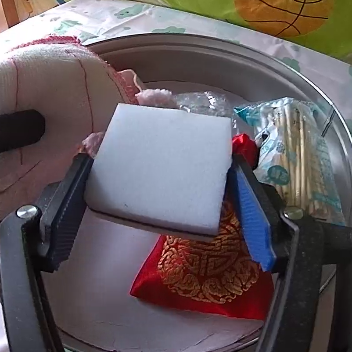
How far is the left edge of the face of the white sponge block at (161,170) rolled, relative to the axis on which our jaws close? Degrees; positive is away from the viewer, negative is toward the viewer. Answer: 5
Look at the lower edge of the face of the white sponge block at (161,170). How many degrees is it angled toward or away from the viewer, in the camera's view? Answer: Toward by 24°.
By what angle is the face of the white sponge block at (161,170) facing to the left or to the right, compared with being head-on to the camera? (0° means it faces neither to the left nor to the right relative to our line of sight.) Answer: Left by 5°.
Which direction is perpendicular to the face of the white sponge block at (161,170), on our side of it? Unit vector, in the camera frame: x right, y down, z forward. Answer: (-0.03, -0.38, -0.92)
